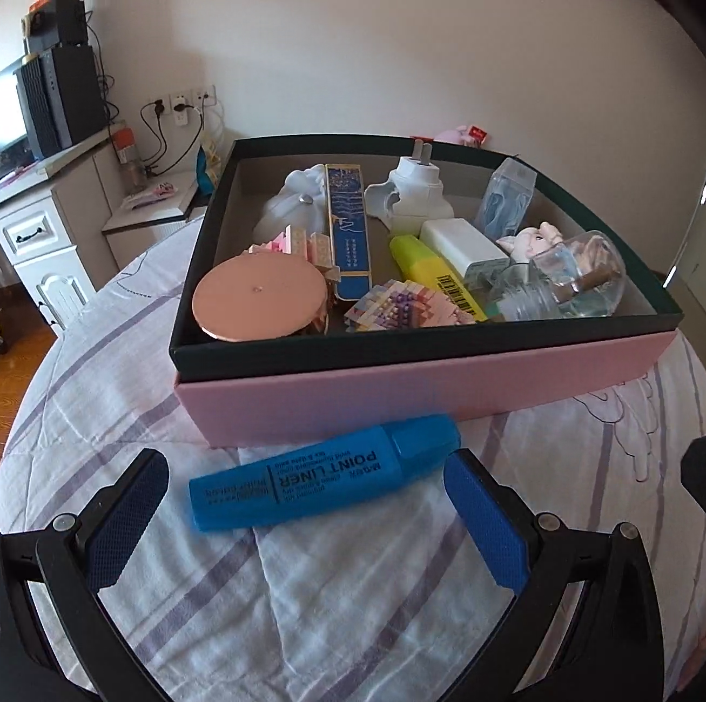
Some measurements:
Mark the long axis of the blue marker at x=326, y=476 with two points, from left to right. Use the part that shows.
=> x=191, y=509 and x=457, y=429
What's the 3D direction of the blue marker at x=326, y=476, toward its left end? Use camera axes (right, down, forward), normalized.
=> (-0.93, 0.24, -0.28)
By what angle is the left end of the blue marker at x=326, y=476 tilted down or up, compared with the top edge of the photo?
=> down by 17°
